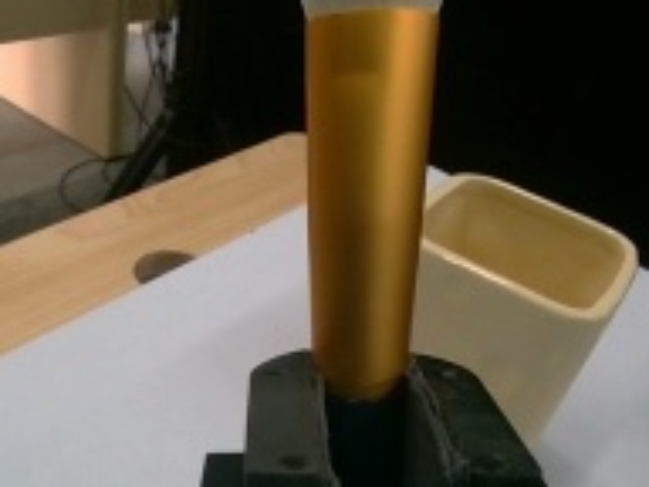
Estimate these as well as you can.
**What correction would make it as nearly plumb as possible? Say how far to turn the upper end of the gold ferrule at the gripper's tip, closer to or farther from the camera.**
turn it 14° closer to the camera

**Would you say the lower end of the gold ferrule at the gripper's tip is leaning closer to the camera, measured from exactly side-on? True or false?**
false

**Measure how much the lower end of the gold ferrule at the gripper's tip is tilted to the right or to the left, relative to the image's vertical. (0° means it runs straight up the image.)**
2° to the left

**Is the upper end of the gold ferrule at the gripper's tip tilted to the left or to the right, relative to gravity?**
to the left

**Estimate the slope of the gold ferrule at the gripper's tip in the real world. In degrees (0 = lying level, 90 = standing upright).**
71°

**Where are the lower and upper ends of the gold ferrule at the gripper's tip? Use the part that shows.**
(359, 397) and (375, 8)

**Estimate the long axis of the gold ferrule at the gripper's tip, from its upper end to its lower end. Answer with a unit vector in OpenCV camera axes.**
[-0.01, 0.96, 0.27]

